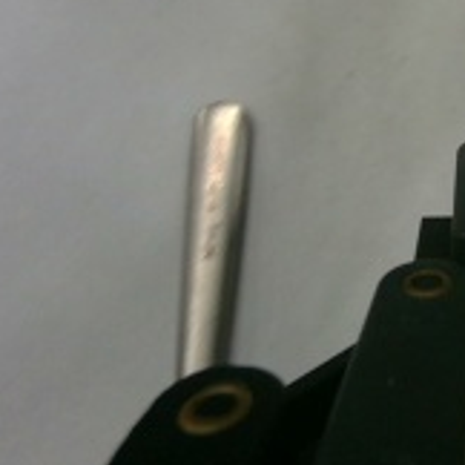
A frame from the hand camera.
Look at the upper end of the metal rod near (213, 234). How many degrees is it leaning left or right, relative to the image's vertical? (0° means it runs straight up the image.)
4 deg right

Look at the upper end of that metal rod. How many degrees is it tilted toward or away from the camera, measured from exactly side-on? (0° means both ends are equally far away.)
4 deg away

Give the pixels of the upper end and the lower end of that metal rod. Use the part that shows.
(222, 103) and (205, 373)

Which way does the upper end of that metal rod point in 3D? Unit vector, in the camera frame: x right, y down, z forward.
[0.03, -1.00, 0.07]

